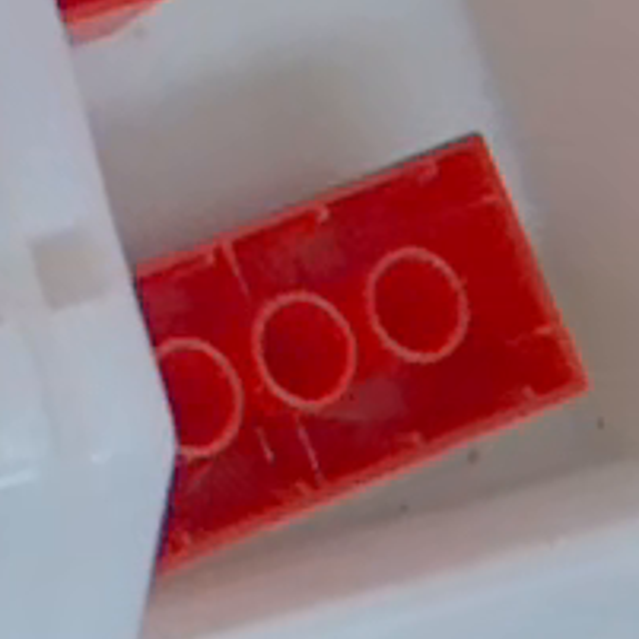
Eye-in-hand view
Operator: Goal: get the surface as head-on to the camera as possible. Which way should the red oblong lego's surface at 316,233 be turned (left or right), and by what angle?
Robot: turn it 28° left
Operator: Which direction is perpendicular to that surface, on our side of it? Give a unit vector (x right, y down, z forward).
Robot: [0.46, -0.17, -0.87]
